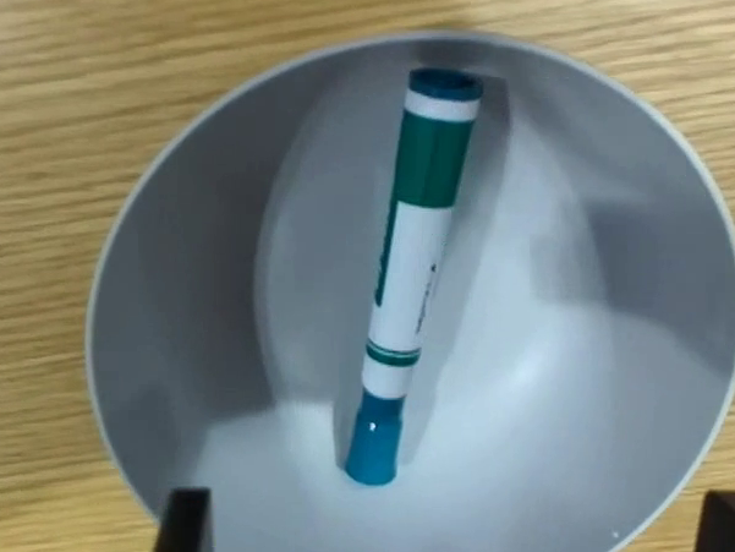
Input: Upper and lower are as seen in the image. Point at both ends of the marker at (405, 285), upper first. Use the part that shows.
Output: (449, 69) and (365, 485)
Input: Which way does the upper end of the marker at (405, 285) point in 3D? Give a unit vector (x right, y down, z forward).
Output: [0.14, -0.88, -0.46]
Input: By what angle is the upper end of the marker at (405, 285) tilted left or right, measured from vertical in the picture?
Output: Right by 11°.
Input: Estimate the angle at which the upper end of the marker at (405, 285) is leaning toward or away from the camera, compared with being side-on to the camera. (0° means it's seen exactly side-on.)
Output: Toward by 29°.
